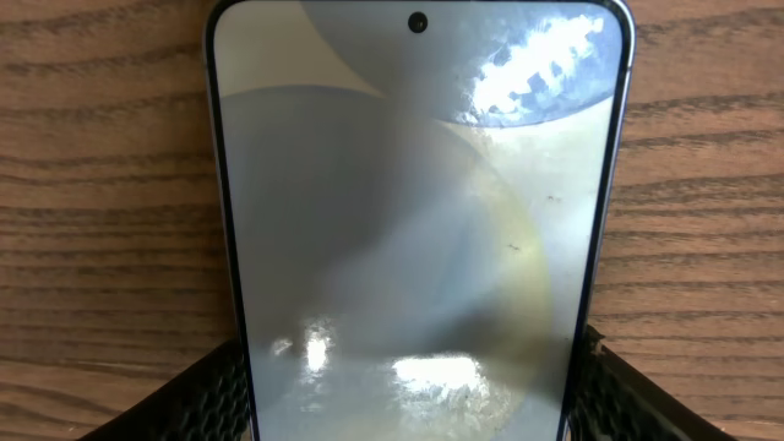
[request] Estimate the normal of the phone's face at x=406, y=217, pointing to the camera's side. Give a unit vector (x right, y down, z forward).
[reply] x=-0.01, y=0.29, z=-0.96
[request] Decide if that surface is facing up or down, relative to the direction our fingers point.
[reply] Up.
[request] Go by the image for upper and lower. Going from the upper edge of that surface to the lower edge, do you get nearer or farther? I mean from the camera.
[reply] Farther.
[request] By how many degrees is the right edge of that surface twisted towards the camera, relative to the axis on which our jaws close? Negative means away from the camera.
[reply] 1
